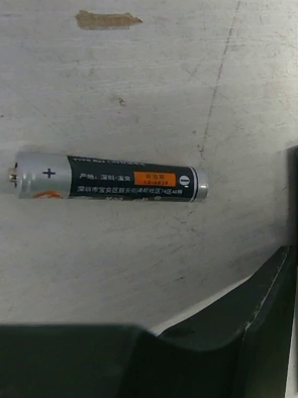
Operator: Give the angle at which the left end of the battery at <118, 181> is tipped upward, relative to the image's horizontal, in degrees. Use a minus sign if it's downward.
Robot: 4
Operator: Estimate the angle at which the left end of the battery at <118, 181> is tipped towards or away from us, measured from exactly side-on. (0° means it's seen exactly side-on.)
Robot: 14 degrees towards
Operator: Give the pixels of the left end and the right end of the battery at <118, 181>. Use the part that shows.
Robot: <9, 174> and <207, 187>
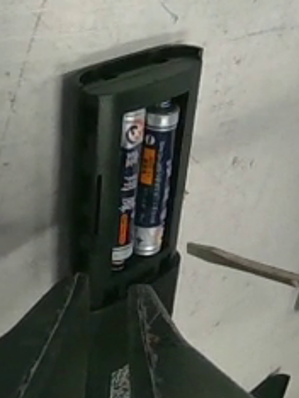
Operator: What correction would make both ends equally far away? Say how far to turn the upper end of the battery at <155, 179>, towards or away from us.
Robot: Turn it 32 degrees away from us
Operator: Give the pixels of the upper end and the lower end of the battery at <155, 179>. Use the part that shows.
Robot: <163, 100> and <147, 256>
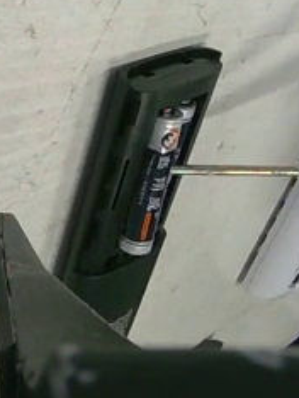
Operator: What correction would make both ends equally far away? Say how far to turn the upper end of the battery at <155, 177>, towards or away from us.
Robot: Turn it 29 degrees away from us
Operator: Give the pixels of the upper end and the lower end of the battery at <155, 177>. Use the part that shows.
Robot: <178, 99> and <131, 255>
